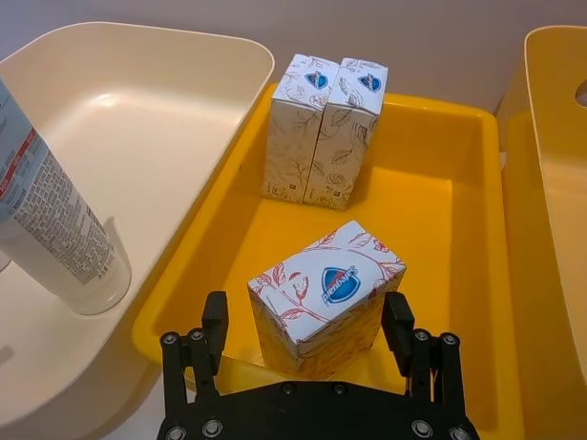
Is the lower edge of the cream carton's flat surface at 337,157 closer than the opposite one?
nope
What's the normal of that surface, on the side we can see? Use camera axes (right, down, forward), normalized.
(-0.22, 0.75, -0.62)
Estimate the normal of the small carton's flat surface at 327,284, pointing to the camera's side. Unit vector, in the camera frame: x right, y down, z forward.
(0.02, -0.60, -0.80)
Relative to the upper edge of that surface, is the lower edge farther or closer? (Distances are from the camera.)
closer
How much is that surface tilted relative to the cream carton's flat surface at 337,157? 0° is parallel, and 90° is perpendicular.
87°
